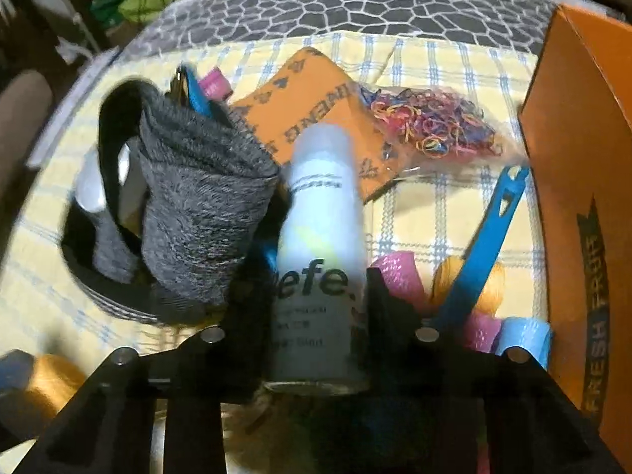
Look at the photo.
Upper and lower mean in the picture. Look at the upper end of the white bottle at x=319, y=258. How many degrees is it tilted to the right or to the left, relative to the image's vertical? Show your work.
Ends: upper x=324, y=123; lower x=314, y=391
Result: 2 deg right.
